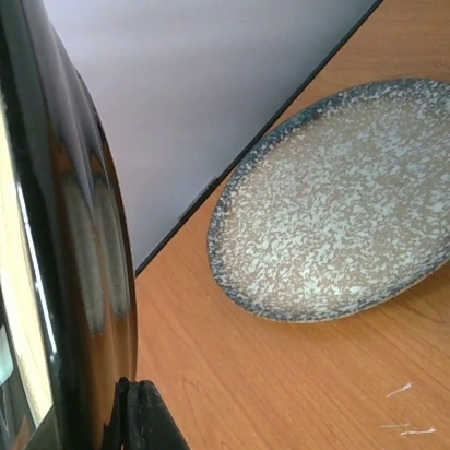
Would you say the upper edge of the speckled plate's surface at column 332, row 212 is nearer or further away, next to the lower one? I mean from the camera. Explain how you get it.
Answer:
Normal (right, down, forward): [-0.58, -0.50, -0.64]
Result: further away
